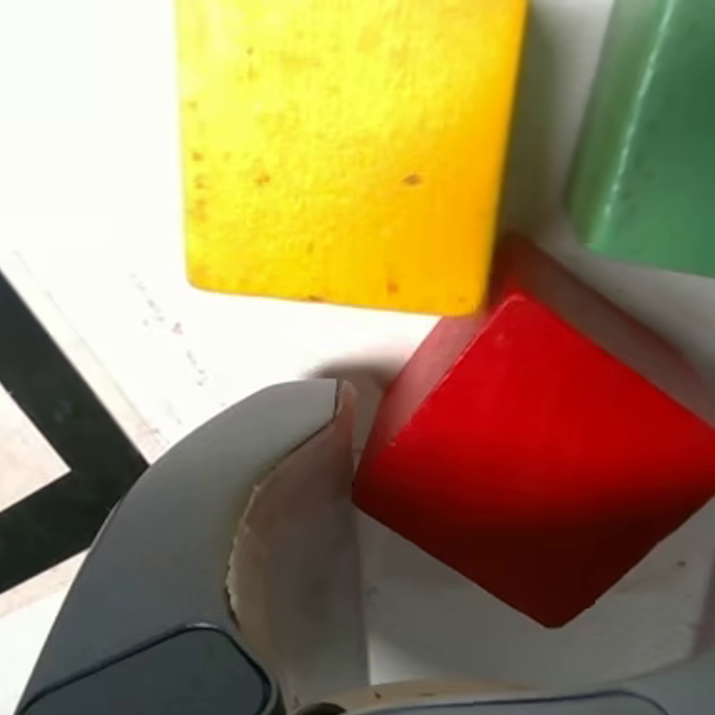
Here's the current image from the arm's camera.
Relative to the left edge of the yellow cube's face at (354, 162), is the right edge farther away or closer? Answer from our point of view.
Closer.
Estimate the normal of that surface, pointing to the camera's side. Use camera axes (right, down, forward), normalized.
[-0.14, 0.34, -0.93]
